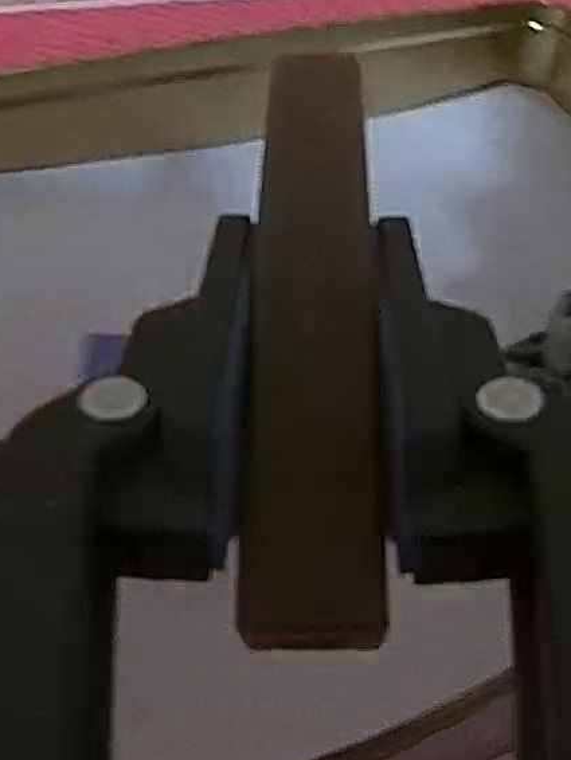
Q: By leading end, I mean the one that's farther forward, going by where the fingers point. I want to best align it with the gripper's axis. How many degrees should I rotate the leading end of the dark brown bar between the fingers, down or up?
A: turn it down by 25 deg
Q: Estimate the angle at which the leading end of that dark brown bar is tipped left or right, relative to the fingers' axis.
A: right by 2 deg
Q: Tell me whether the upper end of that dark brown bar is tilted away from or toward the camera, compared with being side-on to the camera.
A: away
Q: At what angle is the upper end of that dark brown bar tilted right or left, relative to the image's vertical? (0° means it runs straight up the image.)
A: right by 1 deg
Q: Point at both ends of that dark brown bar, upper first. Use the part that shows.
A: (320, 54) and (309, 650)
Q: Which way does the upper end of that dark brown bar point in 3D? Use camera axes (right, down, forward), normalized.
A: [0.04, -0.90, 0.44]
